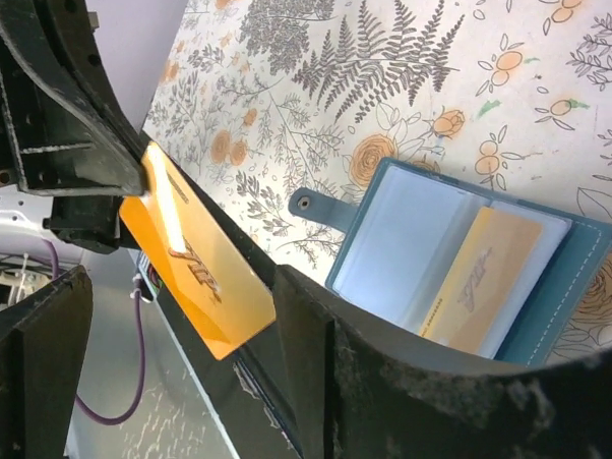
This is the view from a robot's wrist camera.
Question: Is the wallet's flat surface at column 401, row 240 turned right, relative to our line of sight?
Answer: nope

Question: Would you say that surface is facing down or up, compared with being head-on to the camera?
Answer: up

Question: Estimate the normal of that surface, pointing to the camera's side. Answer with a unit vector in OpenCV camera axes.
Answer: (-0.71, -0.17, -0.68)

